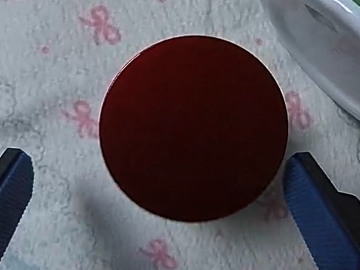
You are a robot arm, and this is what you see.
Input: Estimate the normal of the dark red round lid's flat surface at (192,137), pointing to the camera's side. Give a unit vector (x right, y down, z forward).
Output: x=0.03, y=0.16, z=-0.99
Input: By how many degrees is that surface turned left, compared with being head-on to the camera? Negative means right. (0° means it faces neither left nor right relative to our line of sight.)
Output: -4
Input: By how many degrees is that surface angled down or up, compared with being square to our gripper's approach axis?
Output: Up by 18 degrees
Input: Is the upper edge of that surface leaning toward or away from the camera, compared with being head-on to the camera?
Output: Toward
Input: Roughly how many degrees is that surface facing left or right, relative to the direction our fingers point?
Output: Left by 2 degrees
